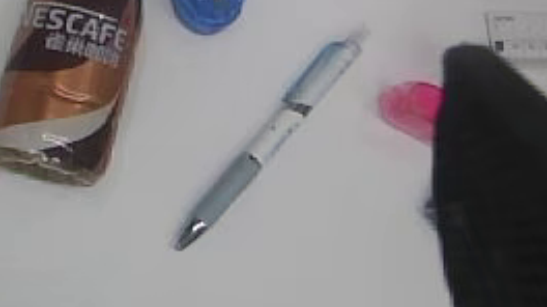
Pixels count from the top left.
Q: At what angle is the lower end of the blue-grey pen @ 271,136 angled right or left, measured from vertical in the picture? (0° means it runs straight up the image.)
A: left by 40 degrees
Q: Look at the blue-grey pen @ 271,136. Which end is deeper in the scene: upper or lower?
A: the upper end
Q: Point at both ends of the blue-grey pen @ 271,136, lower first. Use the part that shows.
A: 177,250 and 361,28
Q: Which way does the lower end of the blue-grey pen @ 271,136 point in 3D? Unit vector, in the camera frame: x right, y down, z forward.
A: x=-0.63, y=0.73, z=-0.27
